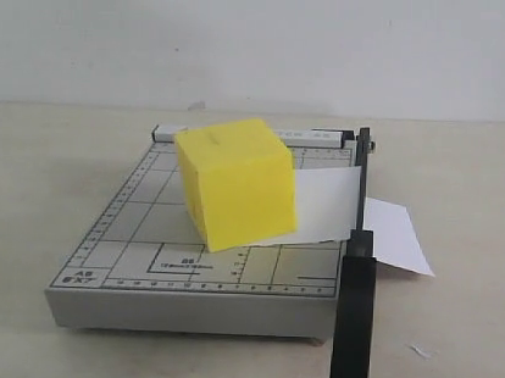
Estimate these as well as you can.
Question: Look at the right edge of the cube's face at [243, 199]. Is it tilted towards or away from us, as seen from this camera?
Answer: Away.

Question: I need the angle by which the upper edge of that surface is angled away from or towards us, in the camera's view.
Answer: 28° towards.

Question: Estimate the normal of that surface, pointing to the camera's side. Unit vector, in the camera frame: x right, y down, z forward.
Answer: x=0.33, y=0.44, z=-0.84

